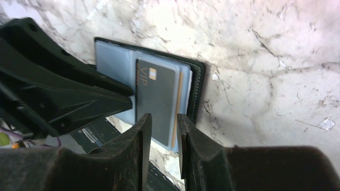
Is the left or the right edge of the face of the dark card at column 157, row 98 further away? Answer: left
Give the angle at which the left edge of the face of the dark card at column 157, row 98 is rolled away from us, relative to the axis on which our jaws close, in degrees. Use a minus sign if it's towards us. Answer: 38
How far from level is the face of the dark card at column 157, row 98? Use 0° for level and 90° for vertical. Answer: 3°
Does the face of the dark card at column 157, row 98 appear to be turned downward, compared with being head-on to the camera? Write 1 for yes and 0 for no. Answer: 1
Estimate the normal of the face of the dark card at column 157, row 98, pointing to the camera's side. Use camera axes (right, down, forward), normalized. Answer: [-0.62, 0.23, -0.75]
